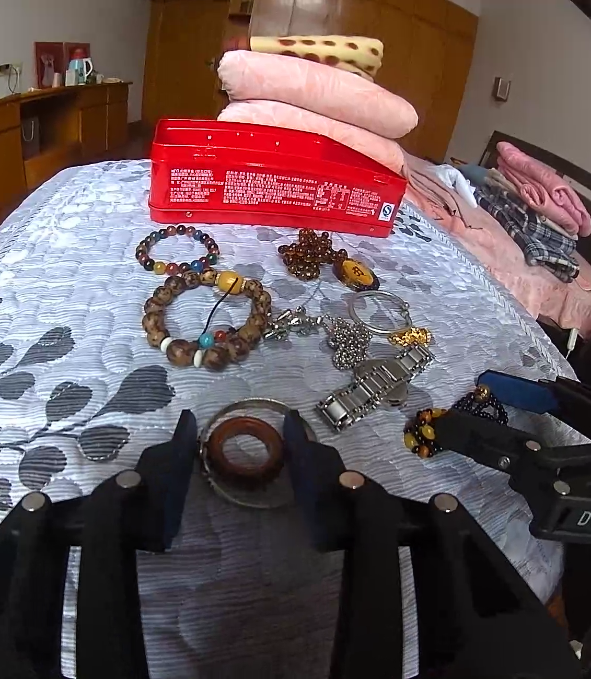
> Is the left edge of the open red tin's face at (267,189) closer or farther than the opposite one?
Closer.
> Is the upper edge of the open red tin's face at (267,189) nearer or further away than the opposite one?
Nearer.
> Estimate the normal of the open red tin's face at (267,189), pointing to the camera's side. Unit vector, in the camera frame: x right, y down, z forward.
(0.31, 0.70, -0.65)
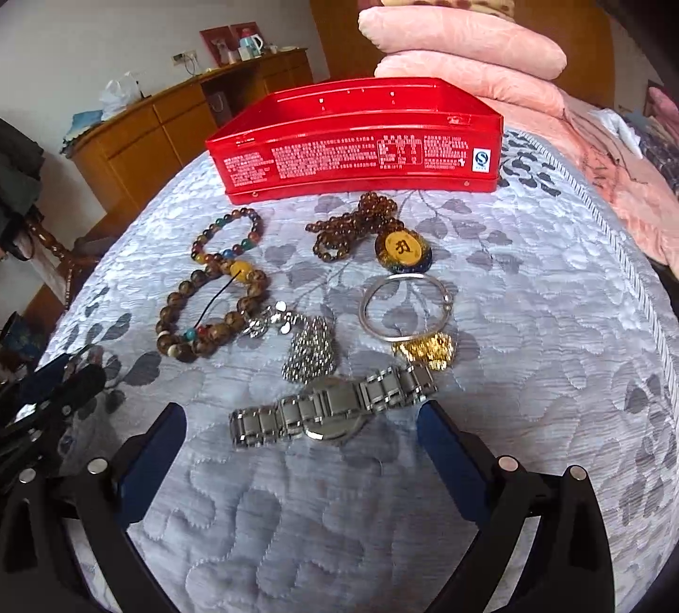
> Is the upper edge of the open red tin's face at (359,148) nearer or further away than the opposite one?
Nearer.
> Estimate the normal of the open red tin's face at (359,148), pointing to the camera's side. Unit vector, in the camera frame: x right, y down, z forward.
(-0.09, 0.78, -0.62)
